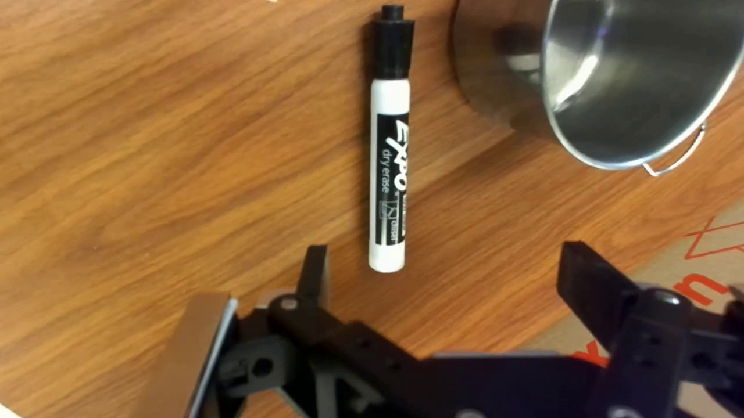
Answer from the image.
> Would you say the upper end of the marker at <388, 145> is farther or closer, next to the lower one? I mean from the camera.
Closer.
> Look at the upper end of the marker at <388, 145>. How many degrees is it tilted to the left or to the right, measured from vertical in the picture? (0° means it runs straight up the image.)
2° to the right.
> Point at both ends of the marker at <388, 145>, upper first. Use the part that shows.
<393, 5> and <384, 272>
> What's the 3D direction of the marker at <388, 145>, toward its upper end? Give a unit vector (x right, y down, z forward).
[0.02, -0.92, -0.39]
